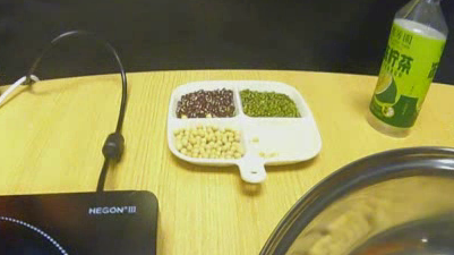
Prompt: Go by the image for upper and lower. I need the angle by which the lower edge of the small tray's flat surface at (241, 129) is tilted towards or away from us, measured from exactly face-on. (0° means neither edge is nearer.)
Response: 51 deg towards

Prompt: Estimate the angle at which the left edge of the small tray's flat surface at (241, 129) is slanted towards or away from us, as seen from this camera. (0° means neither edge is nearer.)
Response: 4 deg towards

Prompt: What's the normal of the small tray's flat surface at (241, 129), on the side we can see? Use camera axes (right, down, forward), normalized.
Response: (0.02, -0.78, -0.63)

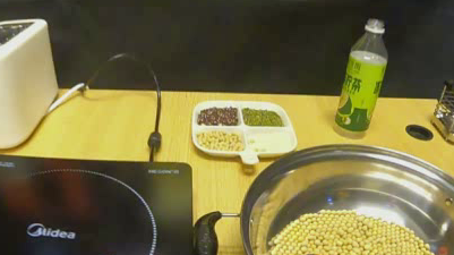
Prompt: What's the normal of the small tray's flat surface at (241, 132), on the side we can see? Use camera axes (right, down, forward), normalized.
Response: (0.04, -0.83, -0.56)

